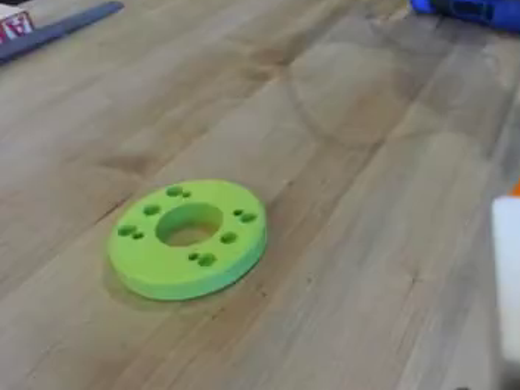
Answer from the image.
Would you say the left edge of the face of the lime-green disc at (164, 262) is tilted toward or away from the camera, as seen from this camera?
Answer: away
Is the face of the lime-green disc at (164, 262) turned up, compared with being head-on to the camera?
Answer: yes
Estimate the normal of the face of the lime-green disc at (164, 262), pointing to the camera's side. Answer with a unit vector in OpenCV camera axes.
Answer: x=-0.13, y=-0.72, z=-0.68
